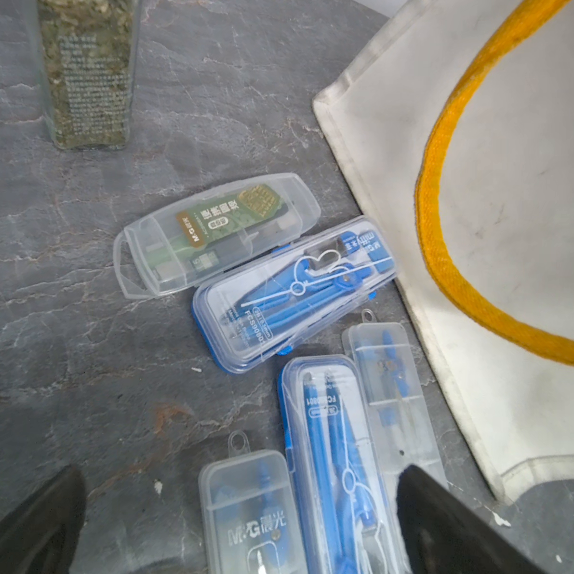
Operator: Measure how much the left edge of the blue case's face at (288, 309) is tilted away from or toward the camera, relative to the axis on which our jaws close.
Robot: toward the camera by 22°
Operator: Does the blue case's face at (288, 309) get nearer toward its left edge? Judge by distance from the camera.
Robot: yep
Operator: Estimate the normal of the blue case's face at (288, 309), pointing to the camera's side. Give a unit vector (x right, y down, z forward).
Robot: (0.48, -0.36, -0.80)
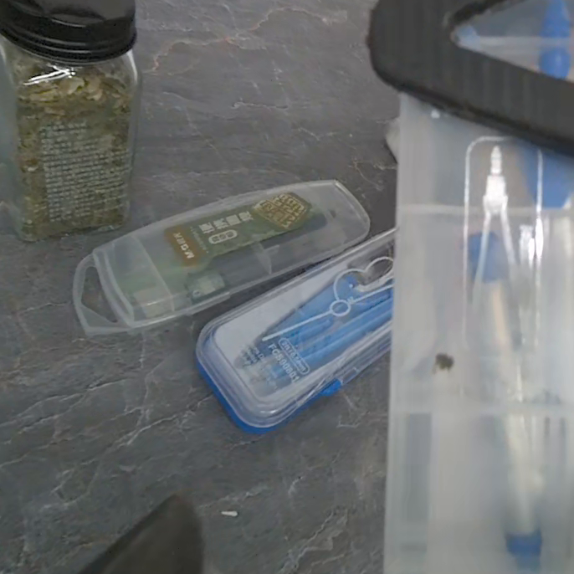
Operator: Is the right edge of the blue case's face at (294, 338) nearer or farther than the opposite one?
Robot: farther
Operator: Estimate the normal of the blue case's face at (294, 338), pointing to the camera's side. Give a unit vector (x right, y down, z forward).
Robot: (0.24, -0.58, -0.78)
